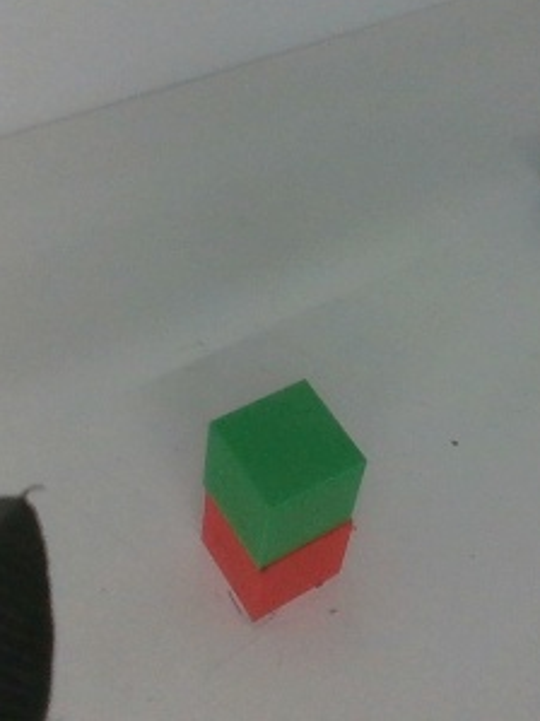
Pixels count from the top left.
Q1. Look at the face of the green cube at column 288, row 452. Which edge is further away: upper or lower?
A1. Upper.

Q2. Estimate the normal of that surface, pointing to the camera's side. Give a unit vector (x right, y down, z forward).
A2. x=0.02, y=-0.57, z=-0.82

